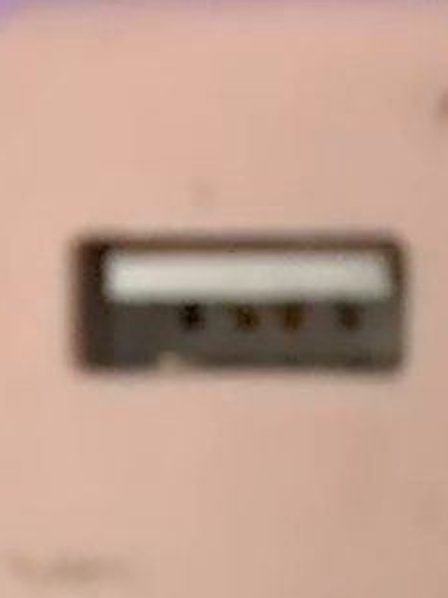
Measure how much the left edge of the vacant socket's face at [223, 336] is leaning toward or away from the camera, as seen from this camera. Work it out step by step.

Normal (right, down, forward): x=-0.16, y=0.06, z=-0.99
Result: Away by 9 deg.

